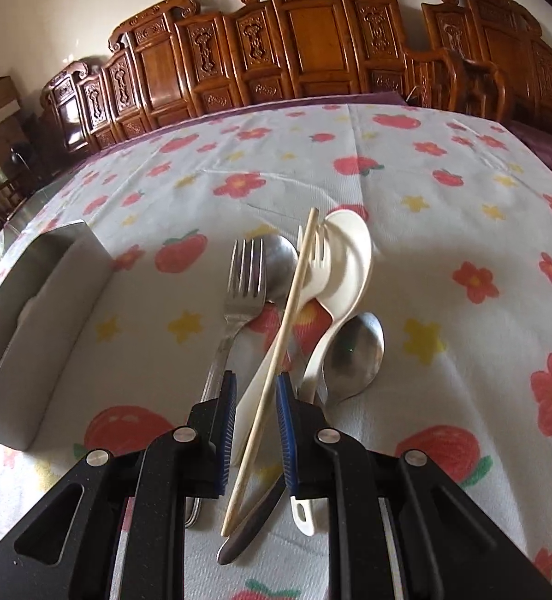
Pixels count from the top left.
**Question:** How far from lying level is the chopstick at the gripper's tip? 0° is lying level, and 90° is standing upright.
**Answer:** 8 degrees

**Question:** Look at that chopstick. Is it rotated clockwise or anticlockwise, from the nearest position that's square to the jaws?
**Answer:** clockwise

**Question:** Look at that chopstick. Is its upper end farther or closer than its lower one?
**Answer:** farther

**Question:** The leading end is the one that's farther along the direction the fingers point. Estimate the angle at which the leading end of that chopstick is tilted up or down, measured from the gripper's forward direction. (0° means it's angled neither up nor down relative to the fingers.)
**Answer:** up by 52 degrees

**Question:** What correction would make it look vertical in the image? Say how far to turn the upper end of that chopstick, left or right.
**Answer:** turn it left by 16 degrees

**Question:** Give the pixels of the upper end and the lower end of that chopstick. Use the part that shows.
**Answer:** (315, 207) and (223, 536)

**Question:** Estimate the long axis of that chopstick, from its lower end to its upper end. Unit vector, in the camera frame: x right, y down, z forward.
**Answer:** (0.25, -0.86, 0.44)

